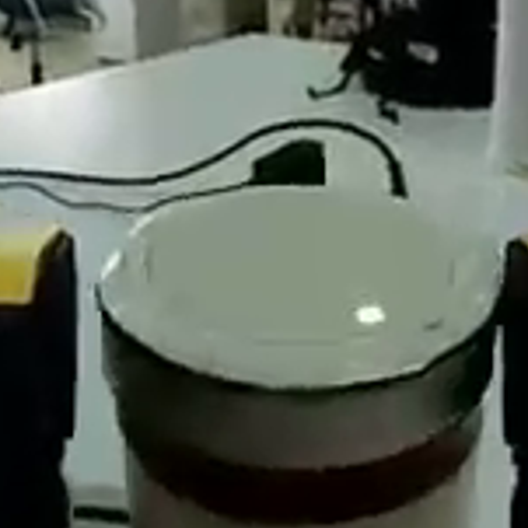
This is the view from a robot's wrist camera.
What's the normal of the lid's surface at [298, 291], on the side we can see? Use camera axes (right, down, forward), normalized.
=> (0.00, -0.79, -0.62)
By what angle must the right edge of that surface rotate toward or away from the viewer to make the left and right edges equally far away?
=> turn it toward the viewer by 1°
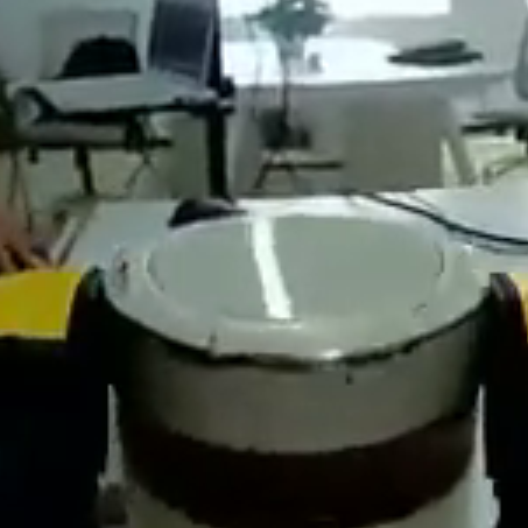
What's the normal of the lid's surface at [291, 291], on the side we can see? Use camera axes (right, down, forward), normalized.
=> (-0.01, -0.87, -0.50)
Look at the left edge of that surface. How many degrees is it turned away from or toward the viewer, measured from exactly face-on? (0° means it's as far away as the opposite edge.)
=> 0°
